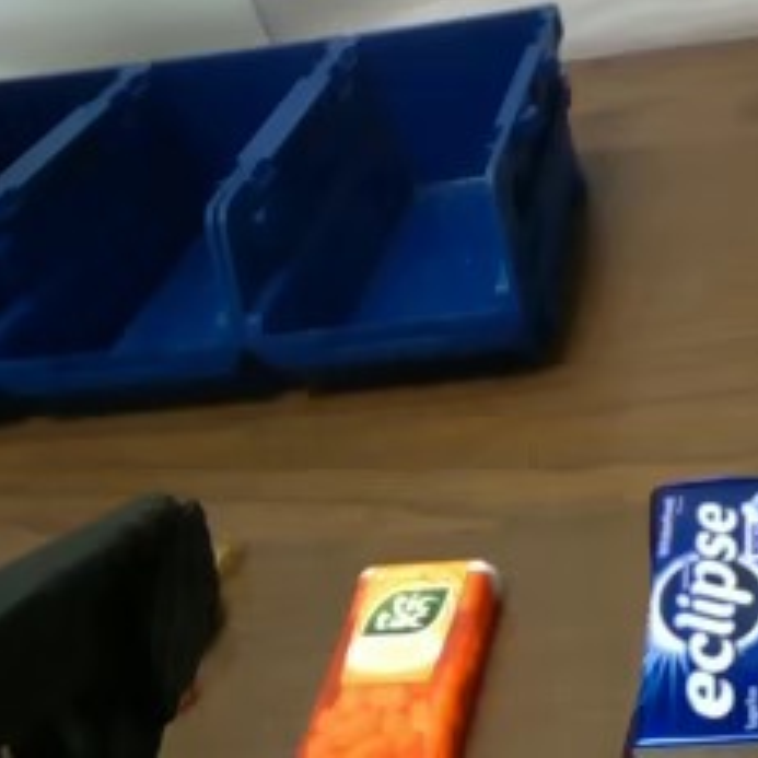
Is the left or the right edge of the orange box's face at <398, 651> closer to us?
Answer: the right edge
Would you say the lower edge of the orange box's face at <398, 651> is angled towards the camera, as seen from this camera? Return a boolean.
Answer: true
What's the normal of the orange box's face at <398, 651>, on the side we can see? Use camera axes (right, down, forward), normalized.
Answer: (-0.32, -0.76, -0.57)
